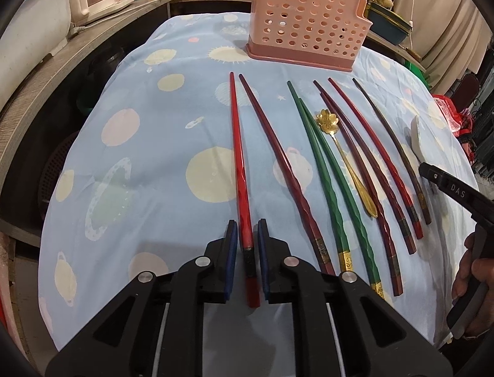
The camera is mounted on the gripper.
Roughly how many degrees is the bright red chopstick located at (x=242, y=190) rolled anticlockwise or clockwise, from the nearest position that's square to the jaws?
8° anticlockwise.
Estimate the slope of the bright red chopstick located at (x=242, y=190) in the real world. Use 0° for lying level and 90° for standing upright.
1°.
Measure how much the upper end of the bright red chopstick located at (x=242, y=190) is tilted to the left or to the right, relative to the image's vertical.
6° left.
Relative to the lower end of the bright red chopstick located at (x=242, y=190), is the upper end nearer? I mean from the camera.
No.
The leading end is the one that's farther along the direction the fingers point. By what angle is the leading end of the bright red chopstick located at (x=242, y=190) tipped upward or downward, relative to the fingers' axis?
46° up.
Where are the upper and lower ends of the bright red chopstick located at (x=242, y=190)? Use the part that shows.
(x=231, y=72) and (x=254, y=308)
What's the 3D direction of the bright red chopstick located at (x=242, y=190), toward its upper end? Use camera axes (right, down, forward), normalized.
(-0.10, -0.90, 0.42)
